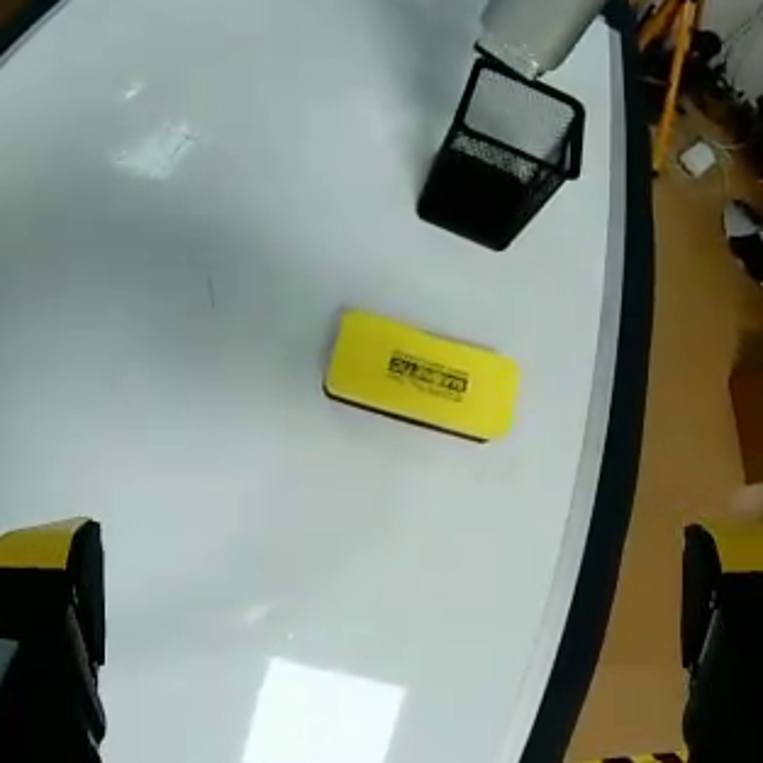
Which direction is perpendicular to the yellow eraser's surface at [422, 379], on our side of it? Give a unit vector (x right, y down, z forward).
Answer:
x=0.19, y=-0.23, z=-0.95
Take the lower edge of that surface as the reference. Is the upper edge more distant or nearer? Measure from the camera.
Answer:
more distant
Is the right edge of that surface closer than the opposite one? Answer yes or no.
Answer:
no
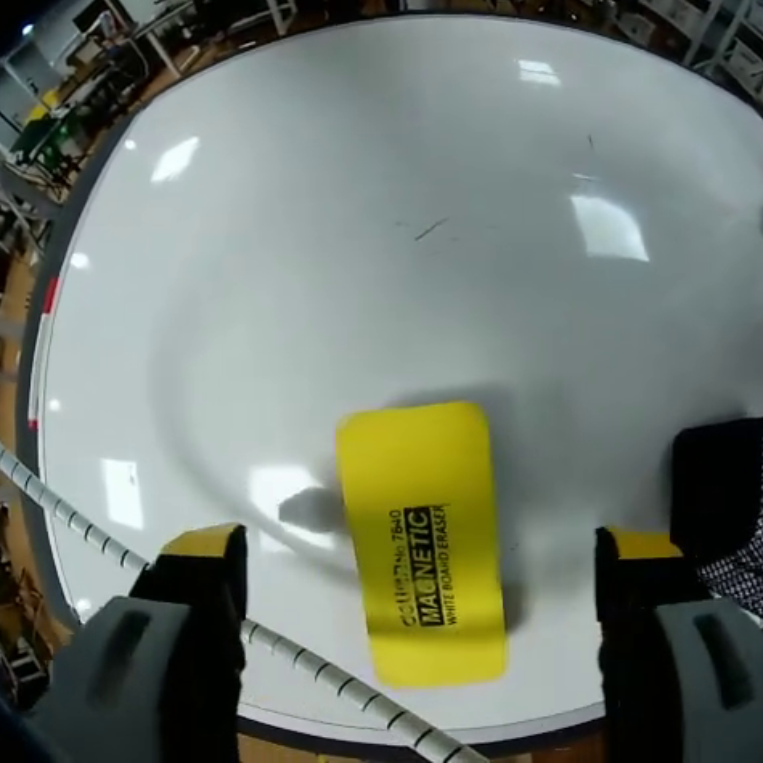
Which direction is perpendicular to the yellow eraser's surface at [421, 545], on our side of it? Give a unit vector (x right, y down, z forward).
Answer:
x=-0.19, y=-0.15, z=-0.97
